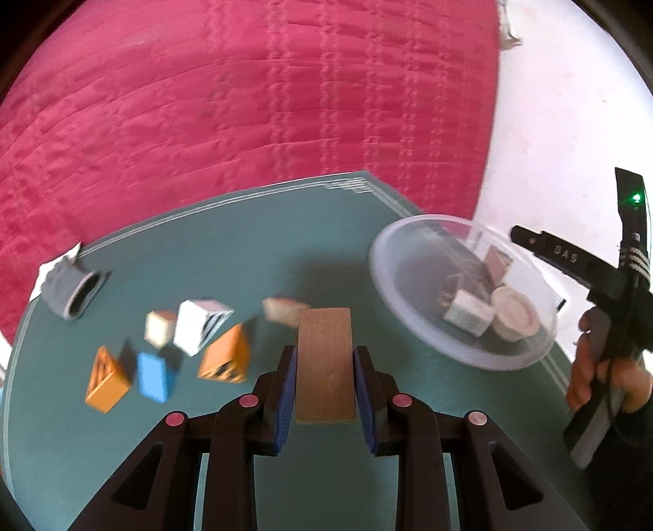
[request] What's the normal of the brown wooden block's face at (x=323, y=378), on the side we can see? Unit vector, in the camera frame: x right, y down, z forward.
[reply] x=-0.03, y=-0.63, z=-0.78
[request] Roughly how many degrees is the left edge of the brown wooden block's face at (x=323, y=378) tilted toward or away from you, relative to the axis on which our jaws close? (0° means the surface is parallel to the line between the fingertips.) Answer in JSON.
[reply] {"direction": "away", "degrees": 2}
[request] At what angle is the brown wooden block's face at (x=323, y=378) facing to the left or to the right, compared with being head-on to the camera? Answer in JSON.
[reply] {"direction": "left", "degrees": 3}
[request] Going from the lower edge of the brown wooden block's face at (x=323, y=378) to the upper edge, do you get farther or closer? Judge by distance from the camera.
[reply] farther
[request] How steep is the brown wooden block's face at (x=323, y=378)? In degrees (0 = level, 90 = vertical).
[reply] 11°
